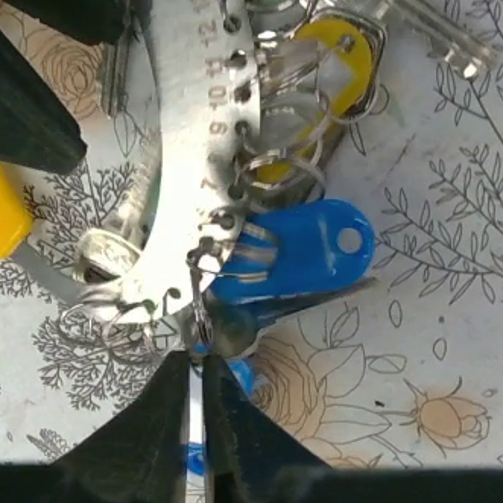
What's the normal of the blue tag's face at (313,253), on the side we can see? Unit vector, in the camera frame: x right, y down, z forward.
(-0.29, 0.02, -0.96)

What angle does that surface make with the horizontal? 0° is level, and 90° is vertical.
14°

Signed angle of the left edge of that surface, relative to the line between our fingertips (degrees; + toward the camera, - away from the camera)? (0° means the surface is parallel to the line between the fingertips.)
-21

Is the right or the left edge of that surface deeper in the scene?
The left edge

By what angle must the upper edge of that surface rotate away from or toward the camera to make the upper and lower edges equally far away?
Turn it away from the camera by 1°

